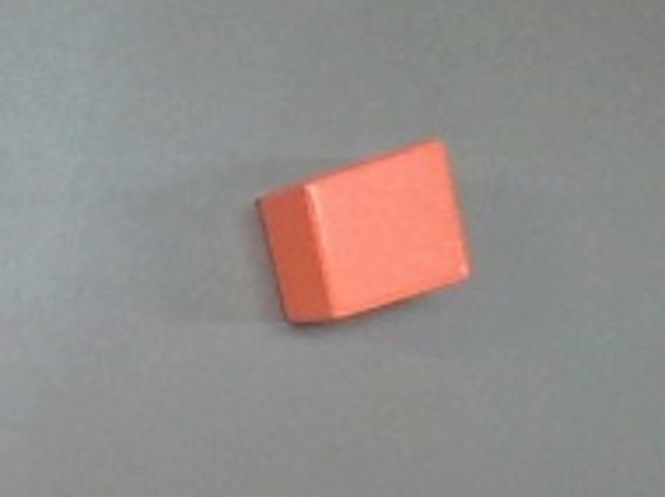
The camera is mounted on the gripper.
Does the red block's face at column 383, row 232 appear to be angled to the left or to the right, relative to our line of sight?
Right
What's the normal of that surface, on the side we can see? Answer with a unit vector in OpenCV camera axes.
[0.43, 0.02, -0.90]
